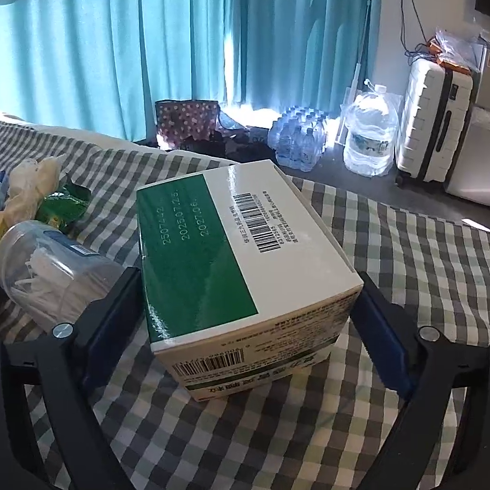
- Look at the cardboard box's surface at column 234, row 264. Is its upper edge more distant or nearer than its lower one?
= More distant.
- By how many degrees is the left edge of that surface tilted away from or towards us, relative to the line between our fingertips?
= Away by 2 degrees.
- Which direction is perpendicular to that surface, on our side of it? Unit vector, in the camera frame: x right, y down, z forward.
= x=-0.03, y=-0.62, z=-0.78
